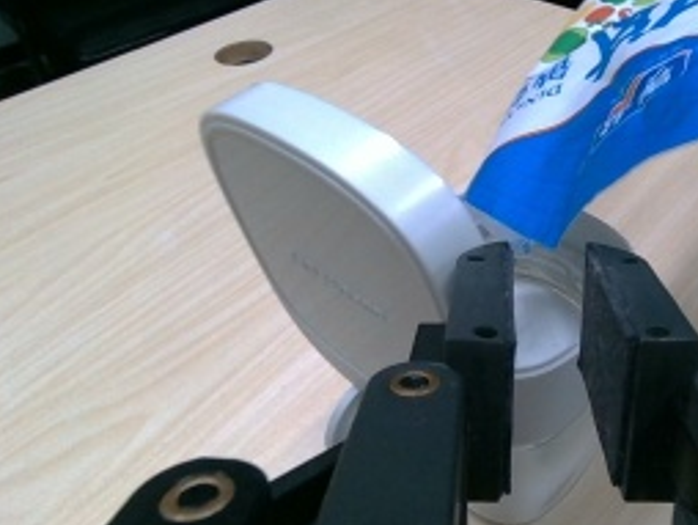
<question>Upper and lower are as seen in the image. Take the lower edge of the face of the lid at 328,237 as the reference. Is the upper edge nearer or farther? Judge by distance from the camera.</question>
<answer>Nearer.</answer>
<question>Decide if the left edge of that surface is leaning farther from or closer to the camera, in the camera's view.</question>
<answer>Farther from the camera.</answer>
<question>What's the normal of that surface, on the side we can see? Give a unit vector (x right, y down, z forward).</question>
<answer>(-0.73, 0.58, -0.36)</answer>
